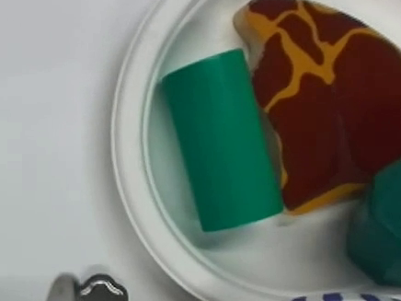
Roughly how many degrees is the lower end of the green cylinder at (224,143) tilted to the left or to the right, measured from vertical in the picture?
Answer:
Right by 12°.
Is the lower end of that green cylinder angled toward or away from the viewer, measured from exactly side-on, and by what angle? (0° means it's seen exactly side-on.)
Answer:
Toward by 2°.
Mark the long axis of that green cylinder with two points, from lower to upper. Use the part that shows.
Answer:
(242,225) and (205,58)
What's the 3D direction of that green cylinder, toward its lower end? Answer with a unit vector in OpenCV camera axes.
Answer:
x=0.24, y=0.97, z=-0.03
